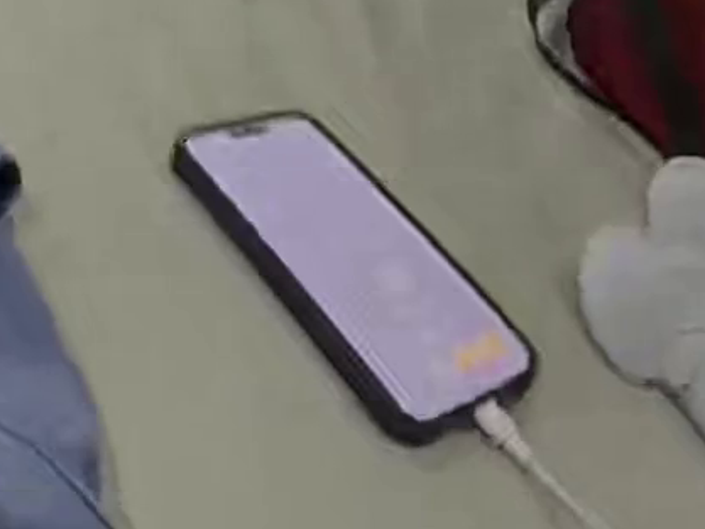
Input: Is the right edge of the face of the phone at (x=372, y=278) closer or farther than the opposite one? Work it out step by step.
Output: Normal (right, down, forward): (0.37, -0.71, -0.60)
Result: Farther.
